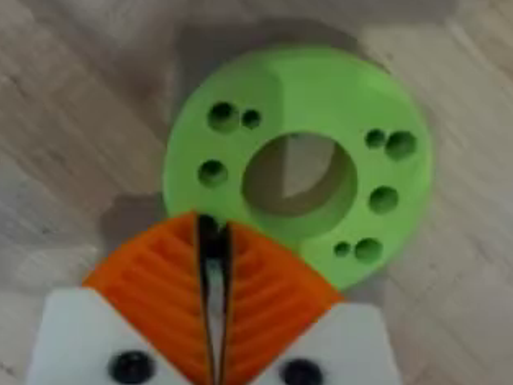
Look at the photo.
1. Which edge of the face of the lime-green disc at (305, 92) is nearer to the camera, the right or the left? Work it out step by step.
Normal (right, down, forward): (0.12, 0.33, -0.94)
Result: the left edge
